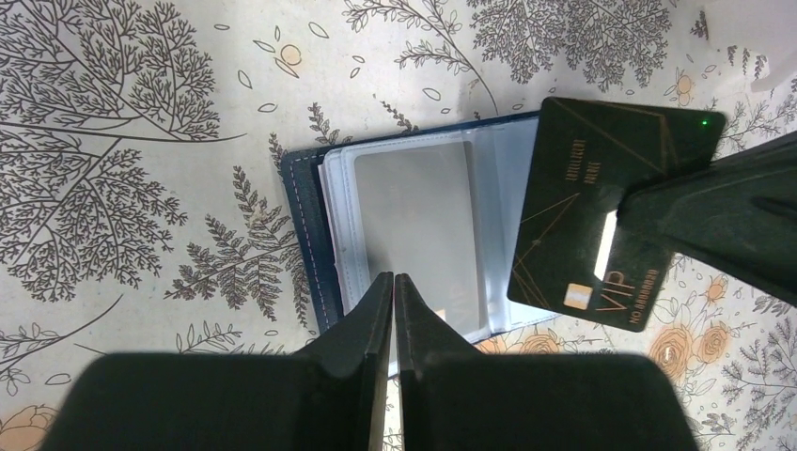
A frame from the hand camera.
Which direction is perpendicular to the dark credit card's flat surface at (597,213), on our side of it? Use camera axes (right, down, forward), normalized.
x=-0.37, y=0.37, z=-0.85

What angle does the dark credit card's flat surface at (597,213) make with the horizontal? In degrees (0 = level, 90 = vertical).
45°

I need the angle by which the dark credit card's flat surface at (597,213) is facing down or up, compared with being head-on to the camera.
Down by 20°

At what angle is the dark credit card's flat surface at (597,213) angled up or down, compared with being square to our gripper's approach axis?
Up by 26°

